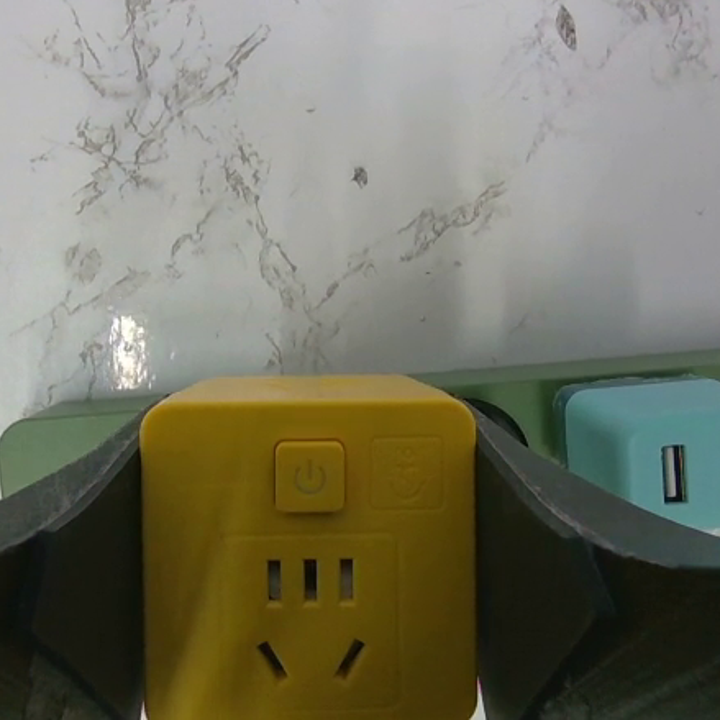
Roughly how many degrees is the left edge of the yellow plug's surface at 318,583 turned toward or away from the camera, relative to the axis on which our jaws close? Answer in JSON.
{"direction": "toward", "degrees": 1}

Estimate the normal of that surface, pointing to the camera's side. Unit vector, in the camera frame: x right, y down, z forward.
(0.08, -0.11, -0.99)

